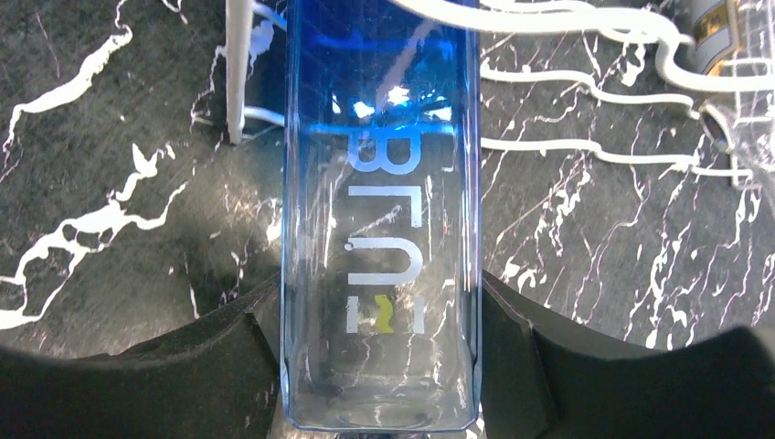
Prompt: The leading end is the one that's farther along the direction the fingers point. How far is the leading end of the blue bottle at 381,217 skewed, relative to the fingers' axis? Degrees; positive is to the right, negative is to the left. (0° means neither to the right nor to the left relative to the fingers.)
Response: 1

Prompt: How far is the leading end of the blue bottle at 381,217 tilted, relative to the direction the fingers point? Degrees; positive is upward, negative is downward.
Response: 36

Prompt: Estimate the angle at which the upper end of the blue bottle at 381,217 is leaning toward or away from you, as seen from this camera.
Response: Away by 7 deg.

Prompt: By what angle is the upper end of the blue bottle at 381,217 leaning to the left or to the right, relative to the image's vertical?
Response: 0 deg.

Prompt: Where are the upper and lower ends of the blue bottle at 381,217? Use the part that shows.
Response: 381,0 and 380,432

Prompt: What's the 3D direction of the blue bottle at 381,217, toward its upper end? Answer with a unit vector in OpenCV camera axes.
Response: x=0.00, y=-1.00, z=0.09

